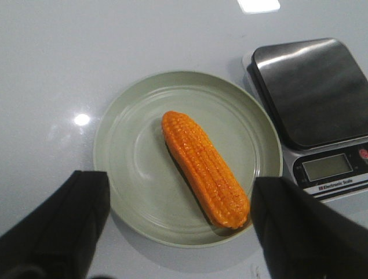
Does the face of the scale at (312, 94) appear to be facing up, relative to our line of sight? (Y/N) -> Y
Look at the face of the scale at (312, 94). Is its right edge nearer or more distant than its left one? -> more distant
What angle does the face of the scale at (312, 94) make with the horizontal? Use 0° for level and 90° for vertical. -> 3 degrees
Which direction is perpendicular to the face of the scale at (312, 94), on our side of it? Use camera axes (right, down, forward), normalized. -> x=0.13, y=-0.39, z=-0.91
